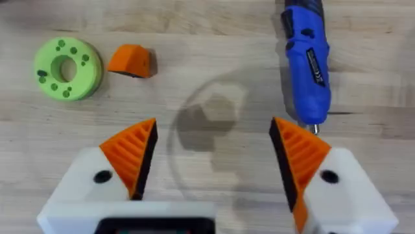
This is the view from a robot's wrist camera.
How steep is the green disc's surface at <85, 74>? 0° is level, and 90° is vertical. 0°
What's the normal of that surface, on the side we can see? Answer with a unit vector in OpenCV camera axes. [-0.05, 0.08, -1.00]
